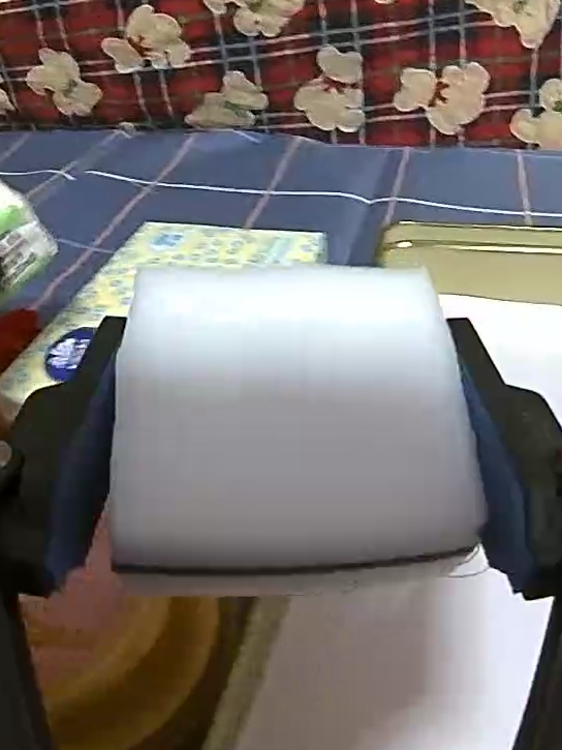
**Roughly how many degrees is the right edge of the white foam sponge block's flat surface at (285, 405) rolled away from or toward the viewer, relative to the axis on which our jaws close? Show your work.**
Normal (right, down, forward): x=0.03, y=-0.57, z=-0.82
Line between the fingertips: x=1.00, y=0.00, z=0.00
Result: away from the viewer by 2 degrees

